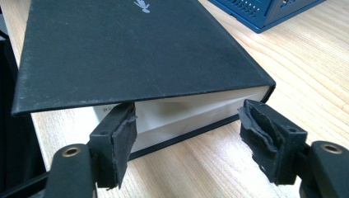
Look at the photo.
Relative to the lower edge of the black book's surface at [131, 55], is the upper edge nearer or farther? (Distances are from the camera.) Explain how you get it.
Normal (right, down, forward): [0.18, -0.67, -0.72]
Result: Farther.
